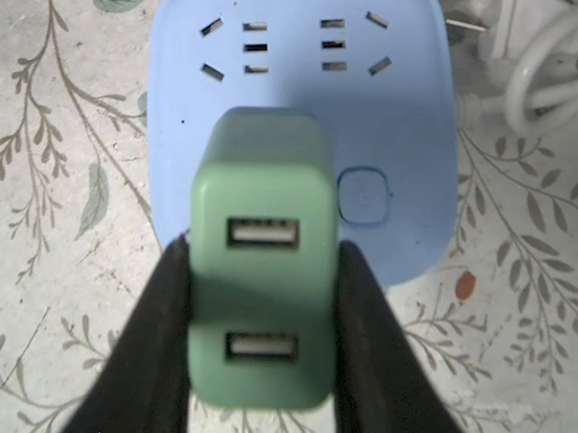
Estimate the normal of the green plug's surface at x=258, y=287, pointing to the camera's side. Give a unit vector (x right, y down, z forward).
x=0.03, y=0.40, z=-0.92
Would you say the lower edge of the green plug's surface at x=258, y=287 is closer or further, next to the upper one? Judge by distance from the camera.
further
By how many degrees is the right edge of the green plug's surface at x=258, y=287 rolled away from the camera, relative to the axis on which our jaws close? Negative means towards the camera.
-1
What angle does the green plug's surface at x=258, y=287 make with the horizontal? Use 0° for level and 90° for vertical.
8°
